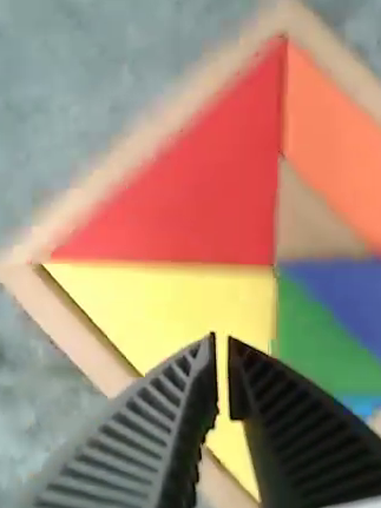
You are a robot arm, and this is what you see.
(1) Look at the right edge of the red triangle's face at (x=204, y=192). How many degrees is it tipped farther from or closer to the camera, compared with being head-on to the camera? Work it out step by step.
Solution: Normal (right, down, forward): [-0.23, -0.07, -0.97]
Result: Closer by 12 degrees
